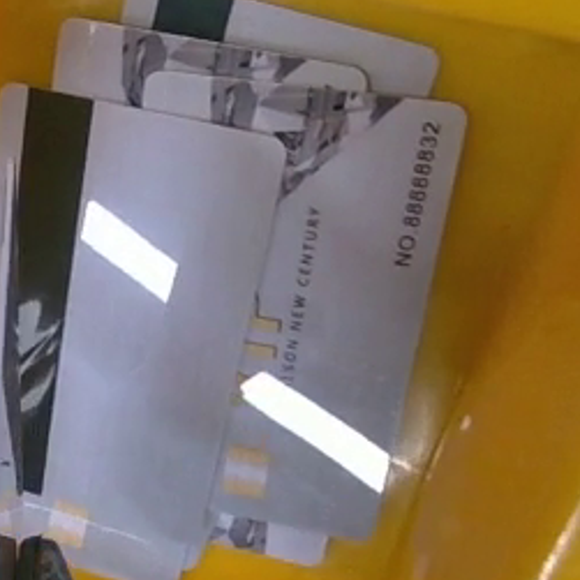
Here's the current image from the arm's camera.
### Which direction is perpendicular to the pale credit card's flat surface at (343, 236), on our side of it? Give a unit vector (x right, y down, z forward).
(-0.13, 0.34, -0.93)

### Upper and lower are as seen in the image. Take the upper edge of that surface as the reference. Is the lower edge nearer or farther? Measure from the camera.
Farther.

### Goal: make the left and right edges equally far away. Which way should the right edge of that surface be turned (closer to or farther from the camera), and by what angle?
Turn it 5 degrees farther from the camera.

